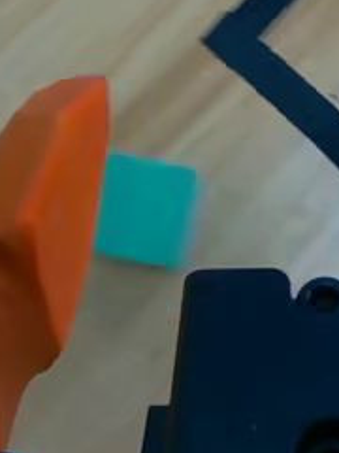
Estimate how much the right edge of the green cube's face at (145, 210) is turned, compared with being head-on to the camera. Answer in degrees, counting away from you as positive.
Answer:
-8
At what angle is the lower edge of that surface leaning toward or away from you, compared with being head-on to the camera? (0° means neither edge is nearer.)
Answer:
4° toward
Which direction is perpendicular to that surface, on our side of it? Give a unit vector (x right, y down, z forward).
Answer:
(-0.10, -0.04, -0.99)
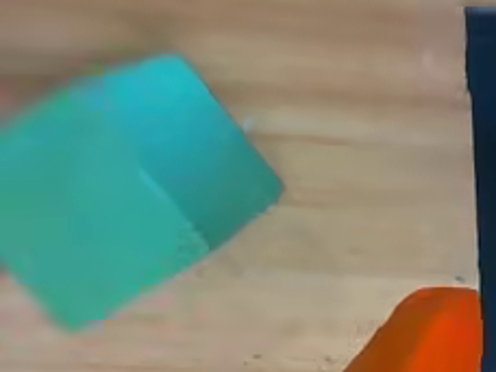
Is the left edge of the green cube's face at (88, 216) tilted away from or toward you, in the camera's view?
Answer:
Away
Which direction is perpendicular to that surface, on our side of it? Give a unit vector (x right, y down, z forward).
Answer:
(-0.40, 0.30, -0.86)
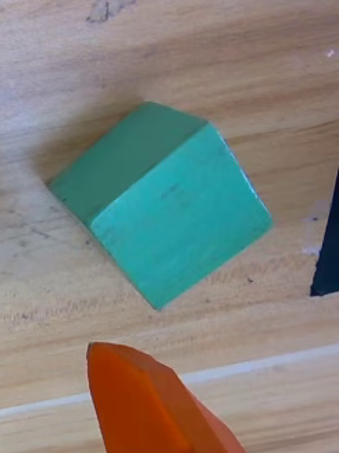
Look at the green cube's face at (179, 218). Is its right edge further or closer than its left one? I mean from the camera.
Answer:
Further
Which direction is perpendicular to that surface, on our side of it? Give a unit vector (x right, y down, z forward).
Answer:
(0.43, 0.35, -0.83)
